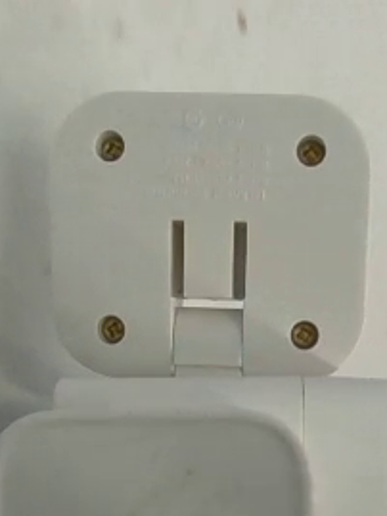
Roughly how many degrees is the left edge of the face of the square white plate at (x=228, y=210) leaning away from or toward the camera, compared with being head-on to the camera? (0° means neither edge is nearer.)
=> 0°
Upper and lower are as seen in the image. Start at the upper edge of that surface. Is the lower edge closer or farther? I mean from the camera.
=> Closer
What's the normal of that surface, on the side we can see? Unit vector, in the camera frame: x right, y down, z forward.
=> (-0.05, -0.20, -0.98)
